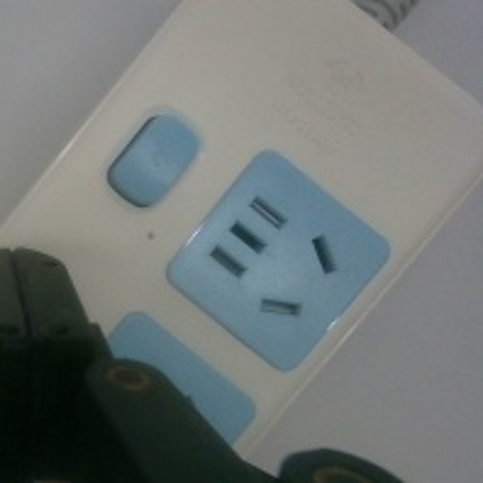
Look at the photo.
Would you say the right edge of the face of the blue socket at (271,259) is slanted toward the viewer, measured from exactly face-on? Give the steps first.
Normal (right, down, forward): (0.43, 0.00, -0.90)
Result: No
